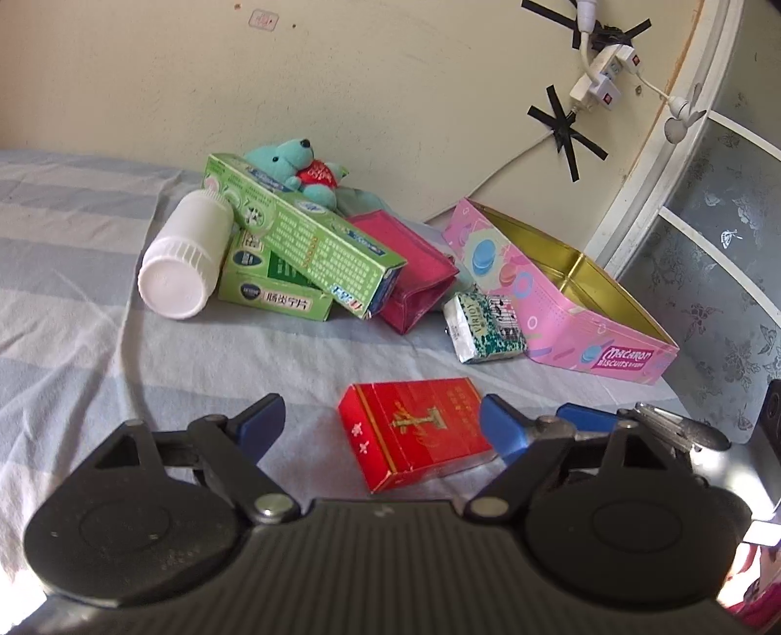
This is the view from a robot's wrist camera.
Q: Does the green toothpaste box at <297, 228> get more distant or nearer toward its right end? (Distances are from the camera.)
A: Nearer
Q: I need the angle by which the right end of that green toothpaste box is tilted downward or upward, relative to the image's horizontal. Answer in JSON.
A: {"direction": "down", "degrees": 37}
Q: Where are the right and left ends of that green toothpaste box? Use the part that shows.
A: <389, 297> and <206, 161>
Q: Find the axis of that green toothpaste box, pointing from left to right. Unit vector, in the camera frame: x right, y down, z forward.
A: x=0.77, y=0.60, z=-0.22
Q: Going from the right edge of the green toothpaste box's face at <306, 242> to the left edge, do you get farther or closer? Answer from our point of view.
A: Farther
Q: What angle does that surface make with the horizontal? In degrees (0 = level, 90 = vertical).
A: 87°
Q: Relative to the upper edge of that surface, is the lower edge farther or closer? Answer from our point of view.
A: Farther
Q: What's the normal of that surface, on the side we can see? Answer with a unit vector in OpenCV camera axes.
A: x=-0.46, y=0.28, z=-0.84
